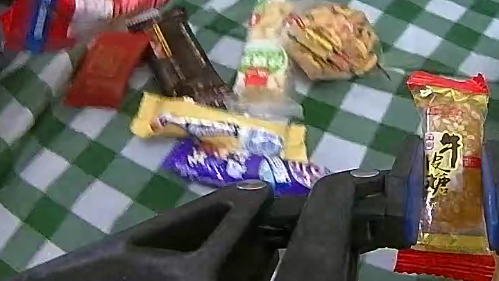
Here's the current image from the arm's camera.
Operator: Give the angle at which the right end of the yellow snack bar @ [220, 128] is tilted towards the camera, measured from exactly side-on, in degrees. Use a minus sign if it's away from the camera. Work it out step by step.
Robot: Ends: right [309, 146]; left [133, 107]
Axis, left to right (right, down, forward): [0.98, 0.18, 0.05]
Result: 0
